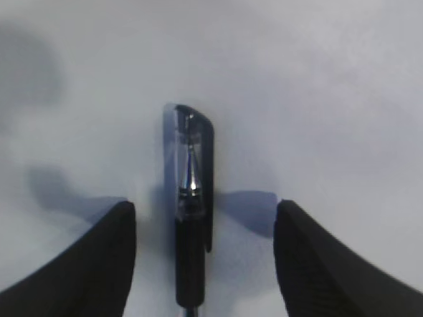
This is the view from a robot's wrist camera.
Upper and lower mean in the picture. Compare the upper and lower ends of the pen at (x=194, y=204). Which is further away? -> lower
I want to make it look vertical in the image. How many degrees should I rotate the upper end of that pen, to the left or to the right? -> turn it left by 2°
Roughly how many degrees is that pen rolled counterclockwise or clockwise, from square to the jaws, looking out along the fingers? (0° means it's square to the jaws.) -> CW by 2°
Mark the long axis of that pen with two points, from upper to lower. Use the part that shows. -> (x=198, y=105) and (x=189, y=316)
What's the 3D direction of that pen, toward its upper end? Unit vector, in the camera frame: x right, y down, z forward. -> x=0.05, y=-0.97, z=-0.25
